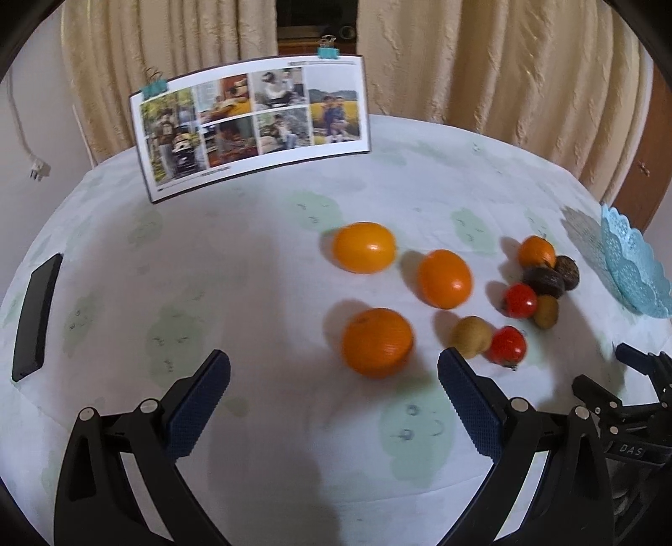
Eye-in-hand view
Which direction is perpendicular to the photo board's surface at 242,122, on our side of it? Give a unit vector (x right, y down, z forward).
(0.38, 0.48, -0.79)

